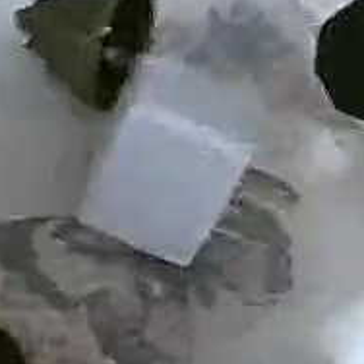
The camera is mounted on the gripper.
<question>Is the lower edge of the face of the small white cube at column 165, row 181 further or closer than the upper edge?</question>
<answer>Further.</answer>
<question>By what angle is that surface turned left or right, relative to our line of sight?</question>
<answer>Left by 15 deg.</answer>
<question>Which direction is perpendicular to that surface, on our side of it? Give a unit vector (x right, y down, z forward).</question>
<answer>[-0.19, 0.61, -0.77]</answer>
